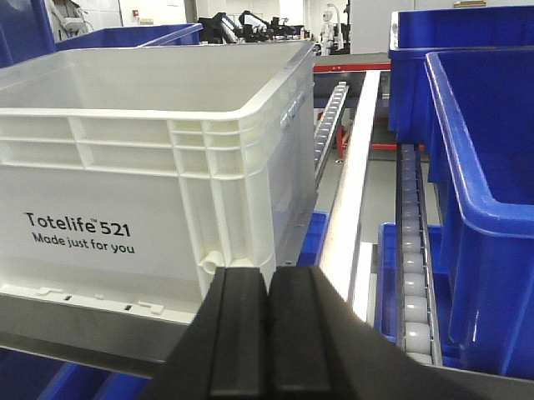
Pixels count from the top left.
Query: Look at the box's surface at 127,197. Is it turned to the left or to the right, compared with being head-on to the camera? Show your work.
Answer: Normal (right, down, forward): [-0.25, 0.53, -0.81]
Result: Left
